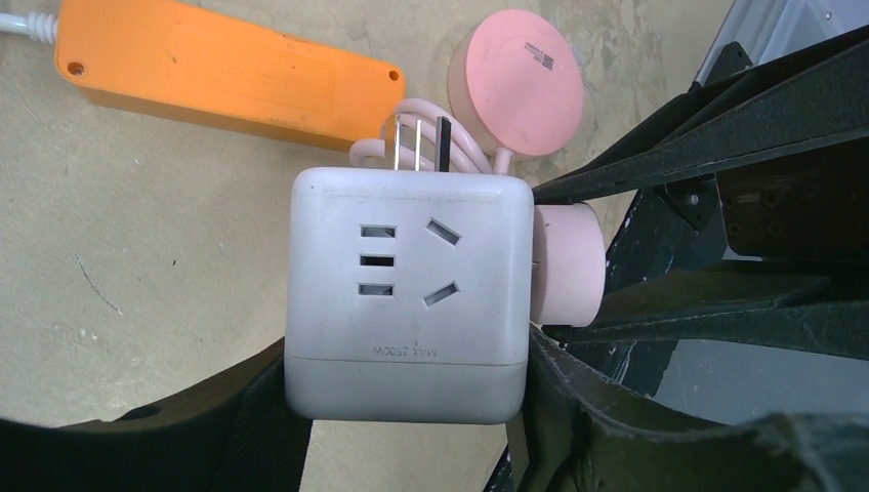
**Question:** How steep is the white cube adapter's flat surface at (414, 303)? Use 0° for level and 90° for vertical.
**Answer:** 24°

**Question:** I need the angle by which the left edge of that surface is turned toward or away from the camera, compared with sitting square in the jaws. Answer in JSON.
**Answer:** {"direction": "toward", "degrees": 2}

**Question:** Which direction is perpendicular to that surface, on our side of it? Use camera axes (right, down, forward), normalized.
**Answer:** [0.03, 0.00, -1.00]

